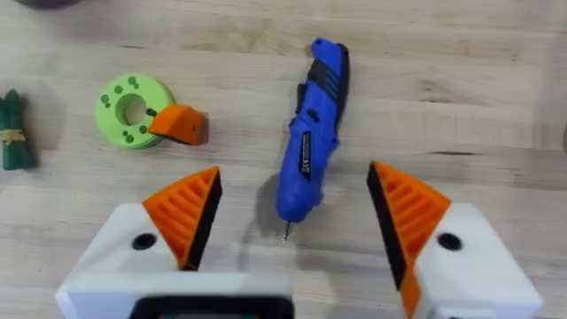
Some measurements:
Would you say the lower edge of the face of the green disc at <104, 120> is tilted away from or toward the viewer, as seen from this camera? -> toward the viewer
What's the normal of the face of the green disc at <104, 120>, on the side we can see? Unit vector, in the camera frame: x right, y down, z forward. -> (-0.06, -0.07, -1.00)
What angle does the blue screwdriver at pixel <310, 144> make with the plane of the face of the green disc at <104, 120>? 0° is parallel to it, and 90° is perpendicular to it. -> 3 degrees
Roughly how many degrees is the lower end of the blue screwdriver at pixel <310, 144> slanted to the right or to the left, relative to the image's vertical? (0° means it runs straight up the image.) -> to the left by 15 degrees
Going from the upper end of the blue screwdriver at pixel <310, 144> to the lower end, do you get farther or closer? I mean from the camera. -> closer
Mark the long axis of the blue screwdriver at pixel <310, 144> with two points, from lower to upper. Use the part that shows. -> <283, 242> and <337, 42>
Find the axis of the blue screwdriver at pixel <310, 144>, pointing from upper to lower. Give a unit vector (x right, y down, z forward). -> (-0.27, 0.96, -0.10)
